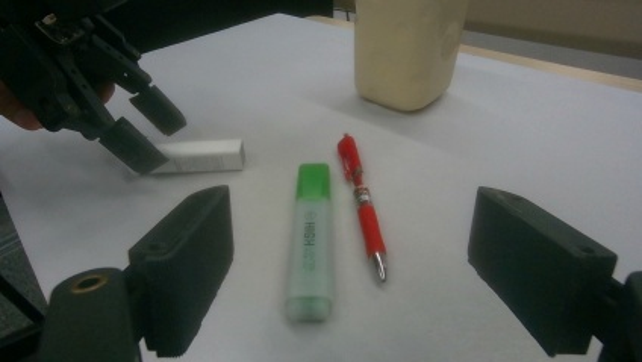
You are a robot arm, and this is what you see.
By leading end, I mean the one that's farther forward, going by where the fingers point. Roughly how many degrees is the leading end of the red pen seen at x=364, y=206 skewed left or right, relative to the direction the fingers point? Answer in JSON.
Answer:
{"direction": "left", "degrees": 6}
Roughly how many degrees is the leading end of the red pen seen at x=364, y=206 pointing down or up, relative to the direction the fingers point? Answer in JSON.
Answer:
{"direction": "up", "degrees": 21}
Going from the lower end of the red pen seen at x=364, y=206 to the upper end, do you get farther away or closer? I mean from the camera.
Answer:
farther away
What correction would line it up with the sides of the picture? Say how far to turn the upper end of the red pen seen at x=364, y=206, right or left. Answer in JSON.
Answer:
{"turn": "right", "degrees": 16}
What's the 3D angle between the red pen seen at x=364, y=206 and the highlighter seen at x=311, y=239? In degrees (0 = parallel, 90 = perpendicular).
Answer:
6°
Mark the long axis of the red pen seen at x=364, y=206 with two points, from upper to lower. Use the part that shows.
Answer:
x=343, y=134 and x=385, y=280
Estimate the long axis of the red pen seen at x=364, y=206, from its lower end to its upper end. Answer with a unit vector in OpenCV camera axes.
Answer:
x=-0.10, y=-0.63, z=0.77
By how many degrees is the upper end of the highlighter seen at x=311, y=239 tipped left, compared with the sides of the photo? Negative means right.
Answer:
-2
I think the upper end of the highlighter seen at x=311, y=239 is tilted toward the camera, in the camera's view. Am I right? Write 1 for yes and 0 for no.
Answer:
0
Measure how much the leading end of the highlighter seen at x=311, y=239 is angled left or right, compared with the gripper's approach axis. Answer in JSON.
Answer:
{"direction": "right", "degrees": 1}
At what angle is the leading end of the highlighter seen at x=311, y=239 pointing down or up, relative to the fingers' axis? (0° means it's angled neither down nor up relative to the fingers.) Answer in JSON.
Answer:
{"direction": "up", "degrees": 22}
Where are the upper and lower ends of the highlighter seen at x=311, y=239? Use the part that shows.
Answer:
x=314, y=163 and x=308, y=320
